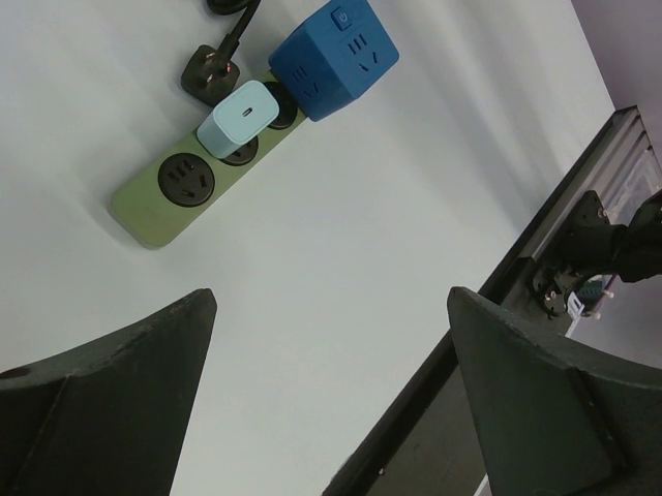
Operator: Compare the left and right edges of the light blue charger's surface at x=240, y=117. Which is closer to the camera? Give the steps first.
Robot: Normal (right, down, forward): x=0.50, y=0.00, z=-0.87
Result: the left edge
